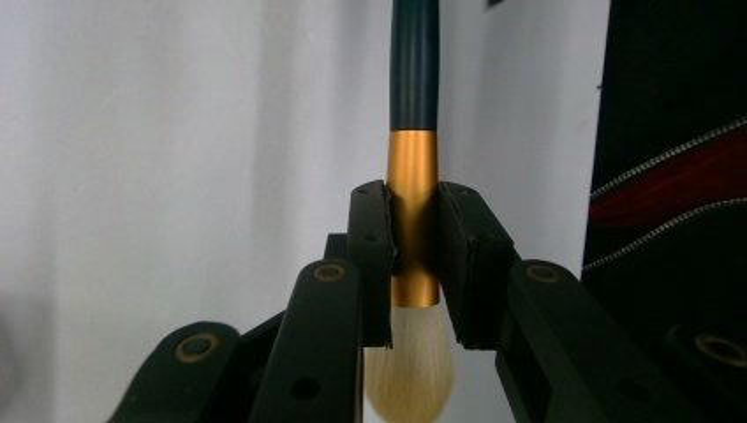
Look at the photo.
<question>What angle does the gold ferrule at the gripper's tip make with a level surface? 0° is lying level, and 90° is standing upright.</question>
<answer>1°</answer>
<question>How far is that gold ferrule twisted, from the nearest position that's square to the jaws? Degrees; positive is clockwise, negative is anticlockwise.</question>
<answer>-2</answer>
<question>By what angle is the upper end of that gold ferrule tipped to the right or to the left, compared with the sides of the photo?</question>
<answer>left by 1°</answer>
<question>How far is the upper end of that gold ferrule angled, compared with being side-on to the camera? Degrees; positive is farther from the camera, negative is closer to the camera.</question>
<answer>-7</answer>
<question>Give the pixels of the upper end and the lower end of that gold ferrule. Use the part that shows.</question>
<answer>(411, 130) and (415, 307)</answer>
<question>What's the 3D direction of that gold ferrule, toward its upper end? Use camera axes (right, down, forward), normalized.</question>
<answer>(-0.04, -0.99, -0.10)</answer>
